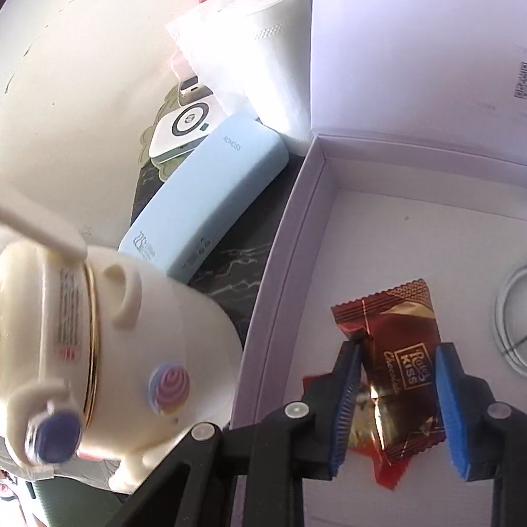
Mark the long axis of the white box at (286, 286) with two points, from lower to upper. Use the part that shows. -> (258, 432) and (330, 143)
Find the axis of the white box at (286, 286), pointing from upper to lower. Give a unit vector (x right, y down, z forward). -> [-0.28, 0.94, -0.19]
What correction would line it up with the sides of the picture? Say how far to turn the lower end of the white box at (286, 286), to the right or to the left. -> Turn it 14 degrees to the right.
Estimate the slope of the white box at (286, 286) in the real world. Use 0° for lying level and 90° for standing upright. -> 2 degrees.
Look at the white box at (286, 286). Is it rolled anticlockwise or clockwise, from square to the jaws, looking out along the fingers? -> Clockwise.
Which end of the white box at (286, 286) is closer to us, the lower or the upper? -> The lower end.
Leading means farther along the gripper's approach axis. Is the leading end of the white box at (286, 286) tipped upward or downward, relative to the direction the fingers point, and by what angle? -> 58 degrees upward.
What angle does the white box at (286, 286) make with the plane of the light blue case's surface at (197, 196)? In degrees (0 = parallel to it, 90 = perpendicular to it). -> 1 degree.
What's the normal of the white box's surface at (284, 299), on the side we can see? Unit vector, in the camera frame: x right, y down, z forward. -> [0.84, 0.14, -0.53]
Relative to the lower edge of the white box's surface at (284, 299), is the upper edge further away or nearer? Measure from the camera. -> Nearer.
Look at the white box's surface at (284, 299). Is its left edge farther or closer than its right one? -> Closer.
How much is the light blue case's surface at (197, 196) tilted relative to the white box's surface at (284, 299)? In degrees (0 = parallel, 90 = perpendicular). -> 84 degrees.
